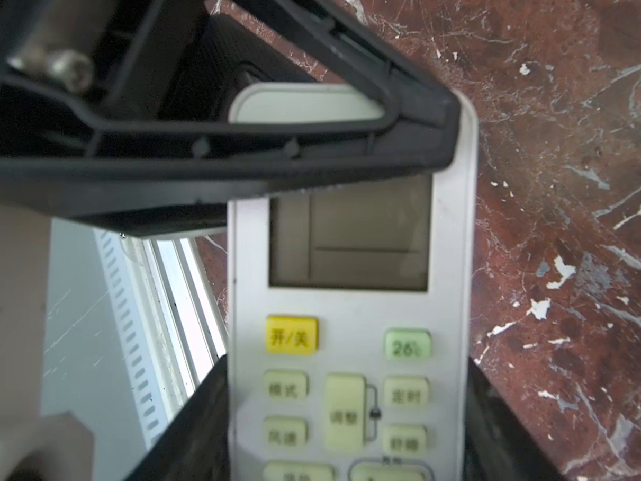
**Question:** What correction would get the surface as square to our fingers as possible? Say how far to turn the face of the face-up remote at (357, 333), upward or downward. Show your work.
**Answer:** Normal (right, down, forward): (-0.11, 0.20, -0.97)
Fingers: (0.03, -0.61, 0.79)
Result: turn it 26 deg downward

